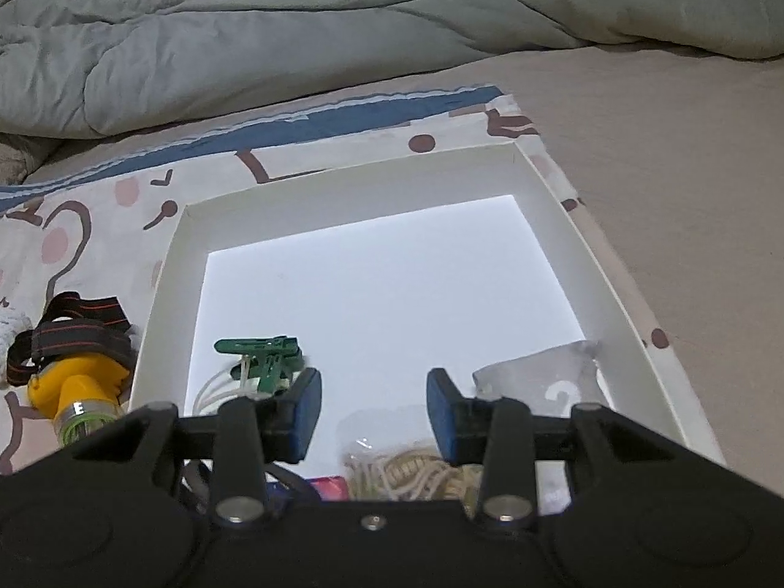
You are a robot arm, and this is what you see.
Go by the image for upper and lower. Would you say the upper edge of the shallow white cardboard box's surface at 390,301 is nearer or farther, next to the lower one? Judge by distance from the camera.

Farther.

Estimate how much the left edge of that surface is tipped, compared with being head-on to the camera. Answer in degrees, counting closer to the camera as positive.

-8

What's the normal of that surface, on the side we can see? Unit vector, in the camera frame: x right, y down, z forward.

[-0.11, -0.63, -0.77]

